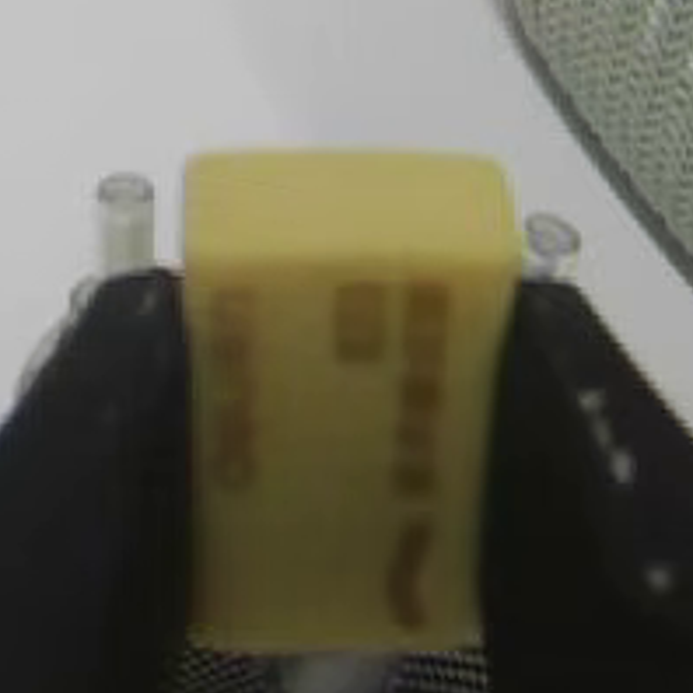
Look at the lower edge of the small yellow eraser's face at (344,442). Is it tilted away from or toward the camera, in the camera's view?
away
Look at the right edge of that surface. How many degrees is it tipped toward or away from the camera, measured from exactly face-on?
4 degrees away
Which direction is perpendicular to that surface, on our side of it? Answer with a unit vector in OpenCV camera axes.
[0.05, 0.58, -0.81]
